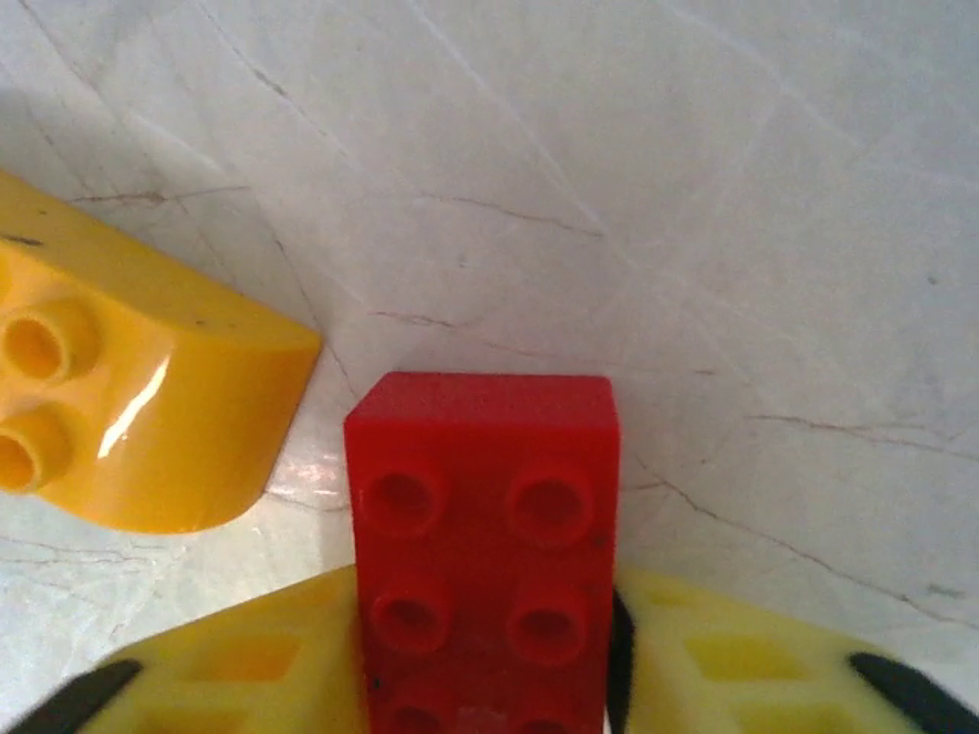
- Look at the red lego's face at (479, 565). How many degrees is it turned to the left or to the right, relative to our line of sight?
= 6° to the left
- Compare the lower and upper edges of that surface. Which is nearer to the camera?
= The upper edge
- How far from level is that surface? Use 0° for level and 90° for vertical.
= 4°
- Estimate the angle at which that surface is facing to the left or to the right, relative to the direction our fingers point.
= 4° to the left
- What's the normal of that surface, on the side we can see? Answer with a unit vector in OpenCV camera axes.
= x=-0.07, y=0.26, z=-0.96
